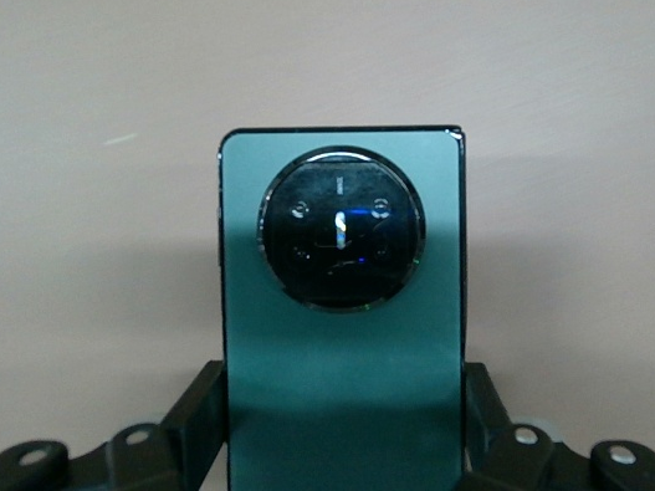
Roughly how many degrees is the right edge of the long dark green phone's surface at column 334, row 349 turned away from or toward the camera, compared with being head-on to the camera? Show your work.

Normal (right, down, forward): [-0.13, 0.17, -0.98]
Result: toward the camera by 7°

